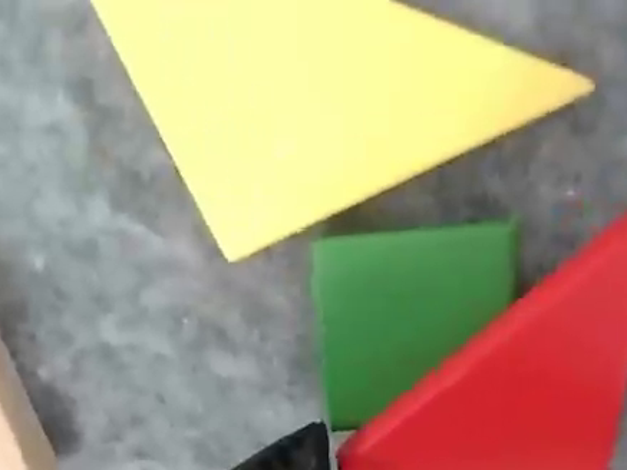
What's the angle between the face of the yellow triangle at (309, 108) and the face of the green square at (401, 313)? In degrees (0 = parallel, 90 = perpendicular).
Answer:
1°.
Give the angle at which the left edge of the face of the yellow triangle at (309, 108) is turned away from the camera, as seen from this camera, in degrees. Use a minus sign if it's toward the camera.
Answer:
8
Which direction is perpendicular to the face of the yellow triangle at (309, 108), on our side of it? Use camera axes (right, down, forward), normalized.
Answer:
x=-0.14, y=0.06, z=-0.99
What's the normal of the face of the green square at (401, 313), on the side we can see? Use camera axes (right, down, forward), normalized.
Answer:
x=-0.12, y=0.07, z=-0.99
